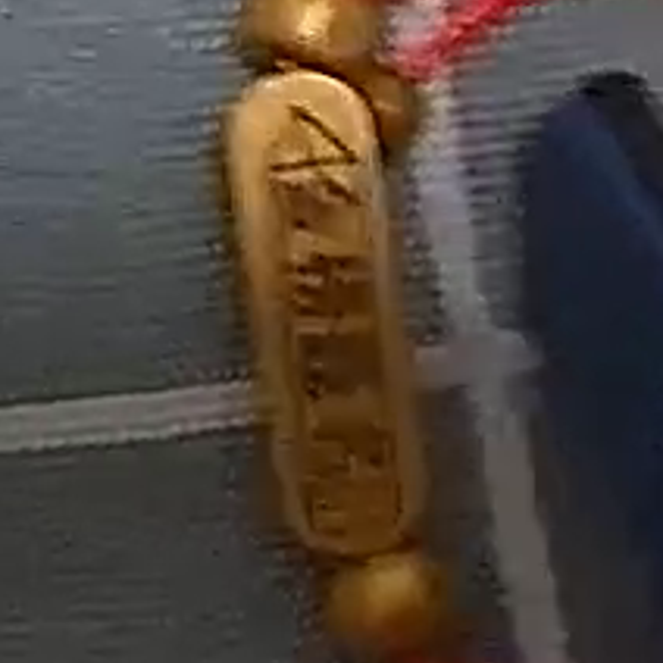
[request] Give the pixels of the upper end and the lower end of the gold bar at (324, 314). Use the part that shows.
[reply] (284, 69) and (361, 559)
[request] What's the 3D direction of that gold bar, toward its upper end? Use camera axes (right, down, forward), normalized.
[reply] x=-0.16, y=-0.99, z=-0.05
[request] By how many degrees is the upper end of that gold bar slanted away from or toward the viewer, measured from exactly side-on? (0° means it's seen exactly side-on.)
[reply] 2 deg toward the viewer
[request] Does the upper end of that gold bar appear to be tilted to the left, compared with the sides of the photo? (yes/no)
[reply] yes
